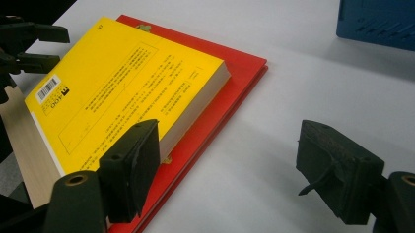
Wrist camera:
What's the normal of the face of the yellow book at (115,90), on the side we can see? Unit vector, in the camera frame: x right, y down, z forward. (-0.40, -0.44, -0.80)
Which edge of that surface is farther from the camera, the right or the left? left
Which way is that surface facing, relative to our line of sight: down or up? up
